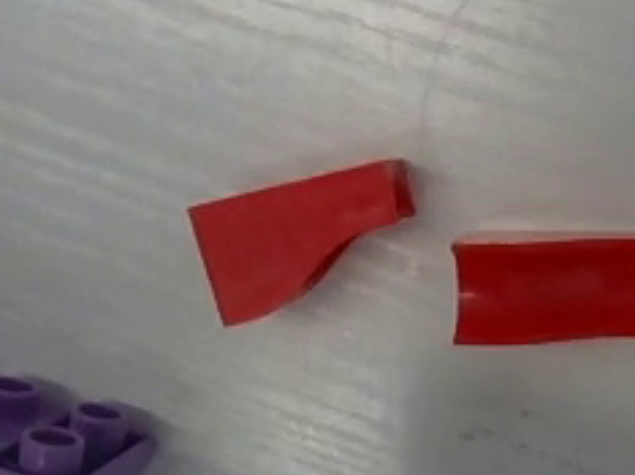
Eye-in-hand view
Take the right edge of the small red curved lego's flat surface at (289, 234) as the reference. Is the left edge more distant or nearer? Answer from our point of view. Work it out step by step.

Normal (right, down, forward): (-0.26, 0.11, -0.96)
Result: more distant

